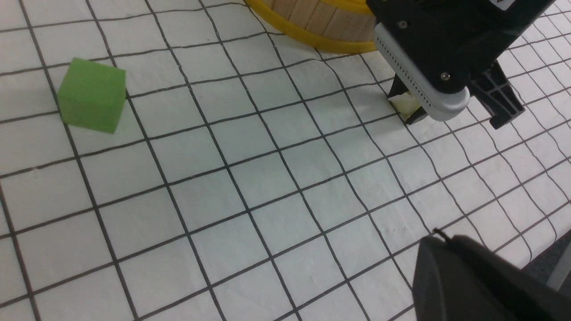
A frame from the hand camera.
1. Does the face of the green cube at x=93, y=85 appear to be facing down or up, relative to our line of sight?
Up
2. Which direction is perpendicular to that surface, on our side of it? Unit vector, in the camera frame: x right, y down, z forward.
x=0.33, y=-0.45, z=-0.83
